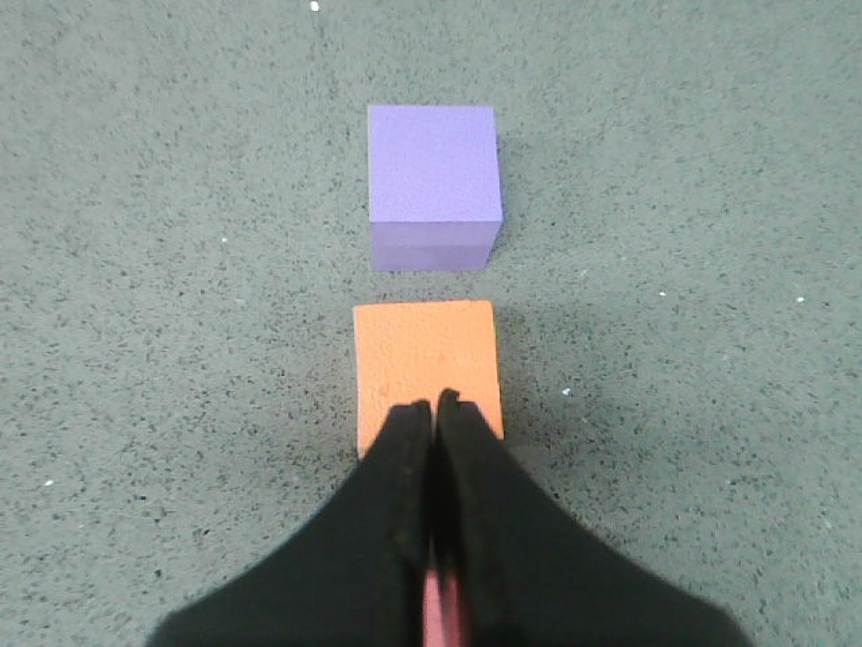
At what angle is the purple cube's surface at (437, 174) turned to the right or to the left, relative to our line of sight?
To the right by 4°
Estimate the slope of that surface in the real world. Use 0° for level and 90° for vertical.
1°
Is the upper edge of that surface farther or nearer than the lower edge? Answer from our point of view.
Farther
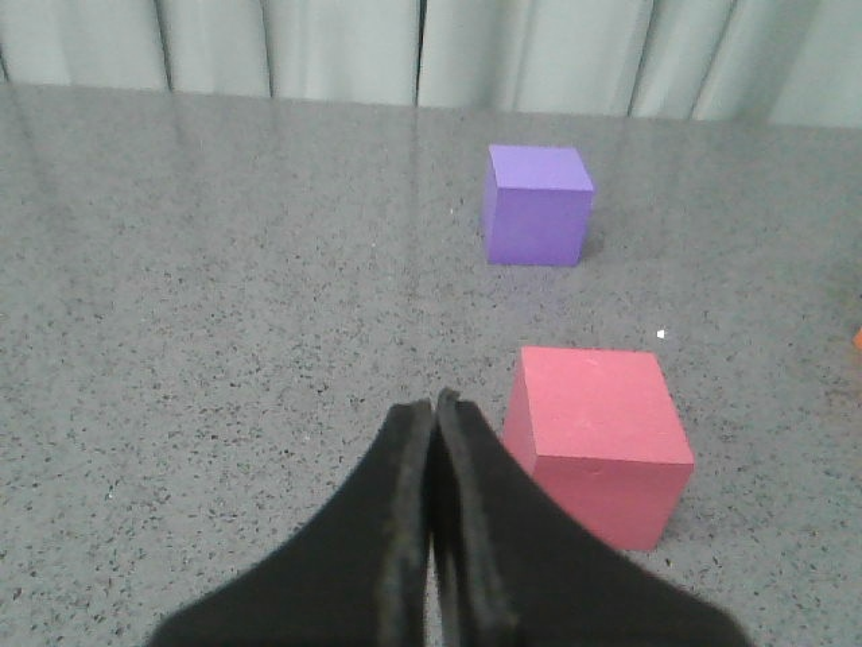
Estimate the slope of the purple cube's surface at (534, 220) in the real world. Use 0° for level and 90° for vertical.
89°
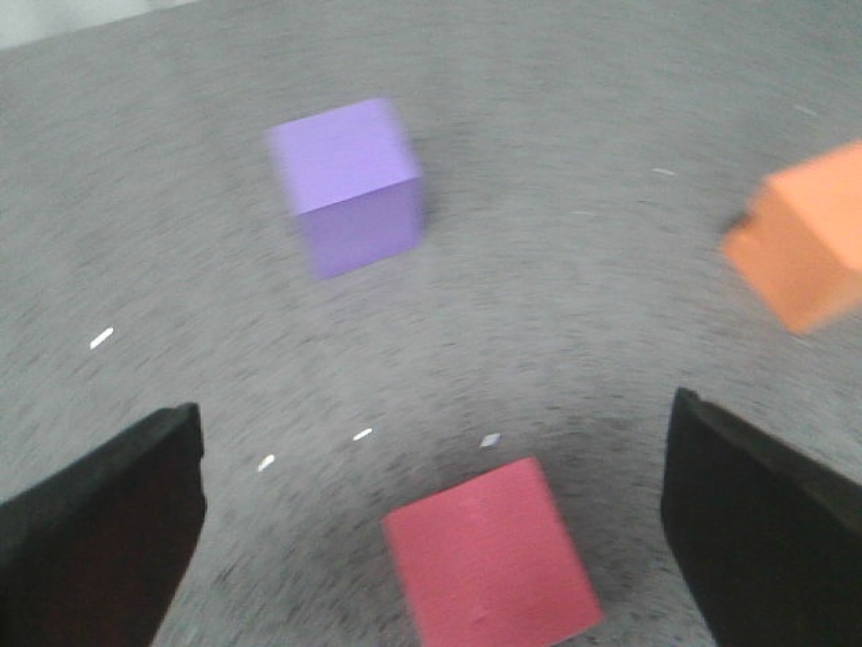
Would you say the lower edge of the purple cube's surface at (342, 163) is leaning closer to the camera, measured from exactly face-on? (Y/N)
Y
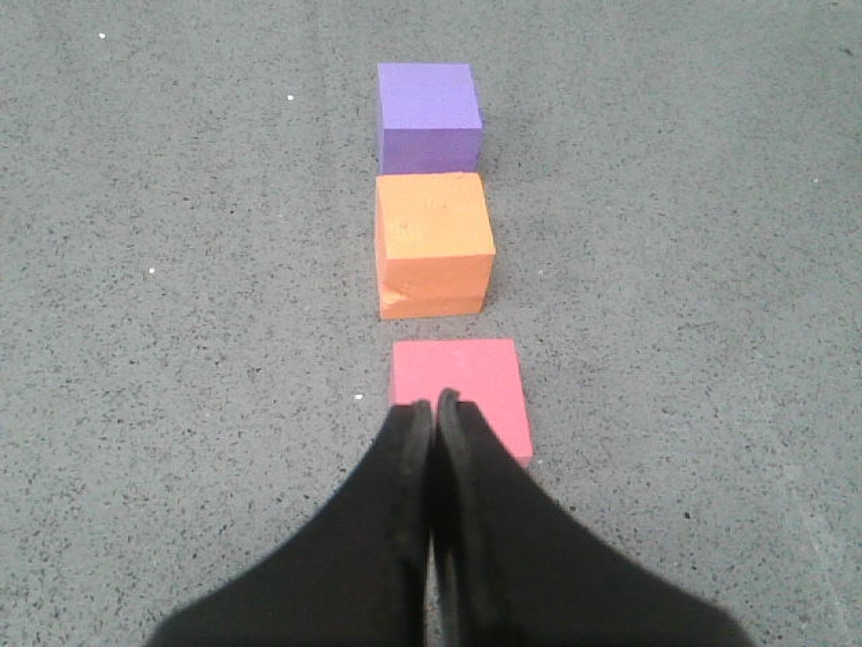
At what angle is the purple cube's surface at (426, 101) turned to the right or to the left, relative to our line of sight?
To the right by 6°
